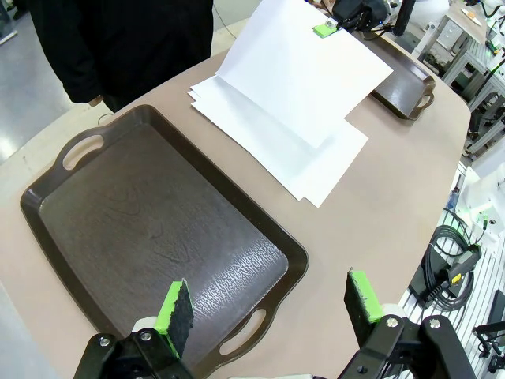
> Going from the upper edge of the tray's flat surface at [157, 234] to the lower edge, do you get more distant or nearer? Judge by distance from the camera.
nearer
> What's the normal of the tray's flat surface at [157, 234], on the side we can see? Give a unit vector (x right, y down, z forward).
[0.18, -0.43, -0.88]
